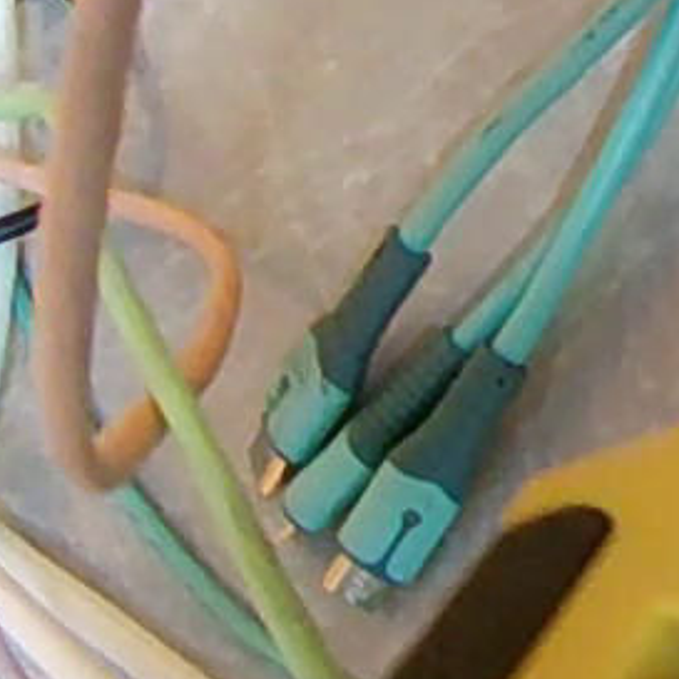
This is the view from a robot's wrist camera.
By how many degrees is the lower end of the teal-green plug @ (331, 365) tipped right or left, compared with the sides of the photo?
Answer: 31° left
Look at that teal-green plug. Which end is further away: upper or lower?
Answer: the lower end
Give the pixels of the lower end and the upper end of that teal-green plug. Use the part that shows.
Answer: (258, 490) and (408, 239)
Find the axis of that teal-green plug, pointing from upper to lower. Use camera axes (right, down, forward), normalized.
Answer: x=-0.53, y=0.77, z=0.36
